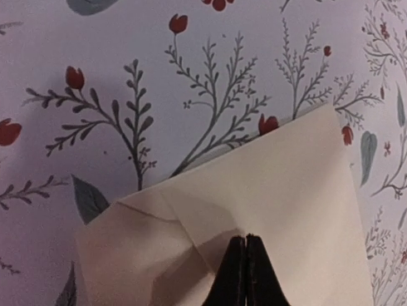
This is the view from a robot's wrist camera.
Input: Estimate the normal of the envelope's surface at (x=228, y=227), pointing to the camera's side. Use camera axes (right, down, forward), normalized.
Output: (0.42, 0.04, -0.91)
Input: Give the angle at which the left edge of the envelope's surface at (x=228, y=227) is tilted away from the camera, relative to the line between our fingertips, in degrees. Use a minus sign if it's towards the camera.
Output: -34
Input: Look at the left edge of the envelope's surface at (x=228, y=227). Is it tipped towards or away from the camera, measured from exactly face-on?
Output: towards the camera
